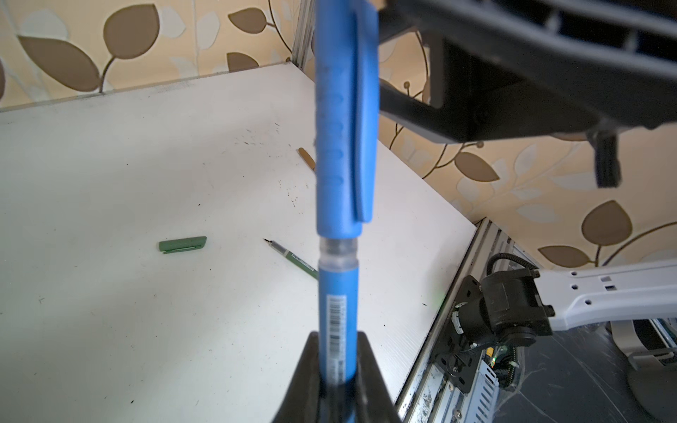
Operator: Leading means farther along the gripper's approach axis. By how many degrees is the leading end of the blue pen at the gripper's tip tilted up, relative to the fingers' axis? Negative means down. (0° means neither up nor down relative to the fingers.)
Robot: 74
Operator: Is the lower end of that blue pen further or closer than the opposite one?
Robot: further
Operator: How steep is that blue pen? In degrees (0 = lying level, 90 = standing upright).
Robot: 45 degrees
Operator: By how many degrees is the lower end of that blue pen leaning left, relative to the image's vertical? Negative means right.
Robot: 2
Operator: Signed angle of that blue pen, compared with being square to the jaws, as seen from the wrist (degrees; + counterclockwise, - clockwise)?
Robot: -3
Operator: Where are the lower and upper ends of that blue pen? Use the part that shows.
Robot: (x=334, y=387) and (x=350, y=0)
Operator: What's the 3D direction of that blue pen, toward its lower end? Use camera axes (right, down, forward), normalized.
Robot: x=-0.04, y=0.98, z=0.19
